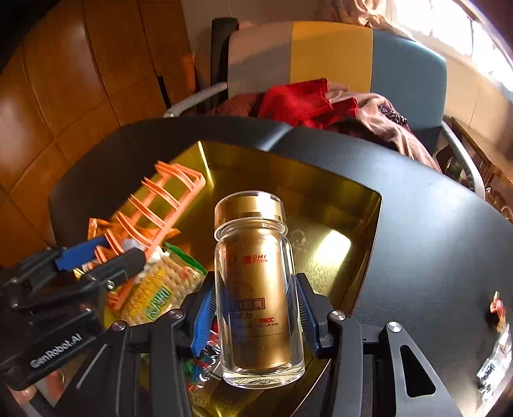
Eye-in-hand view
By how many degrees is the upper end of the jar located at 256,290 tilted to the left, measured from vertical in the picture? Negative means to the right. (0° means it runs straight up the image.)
5
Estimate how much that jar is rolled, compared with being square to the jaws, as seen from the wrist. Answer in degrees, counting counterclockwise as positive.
6
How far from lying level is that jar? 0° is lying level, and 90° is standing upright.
16 deg
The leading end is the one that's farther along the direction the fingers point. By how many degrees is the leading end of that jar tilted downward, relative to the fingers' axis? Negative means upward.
-53
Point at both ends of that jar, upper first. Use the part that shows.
248,191 and 264,388
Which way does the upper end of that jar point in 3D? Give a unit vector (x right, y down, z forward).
x=-0.08, y=-0.89, z=0.45
